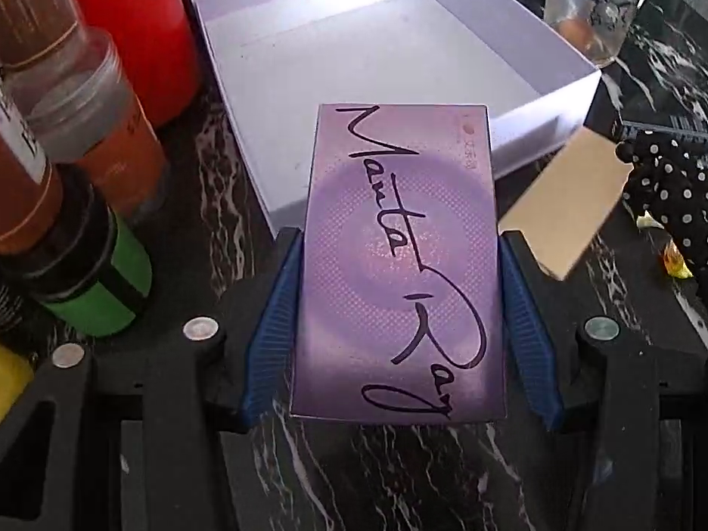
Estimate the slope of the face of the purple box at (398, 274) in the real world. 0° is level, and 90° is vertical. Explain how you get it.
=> Normal (right, down, forward): [-0.07, -0.28, -0.96]
Up: [-0.08, -0.44, -0.89]
Result: 10 deg
